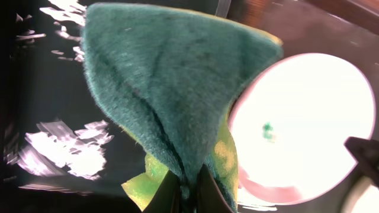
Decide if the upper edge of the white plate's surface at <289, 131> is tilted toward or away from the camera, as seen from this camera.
toward the camera
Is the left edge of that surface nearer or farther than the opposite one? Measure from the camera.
nearer
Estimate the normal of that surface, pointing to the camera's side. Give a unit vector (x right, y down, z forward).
x=0.13, y=0.26, z=-0.96
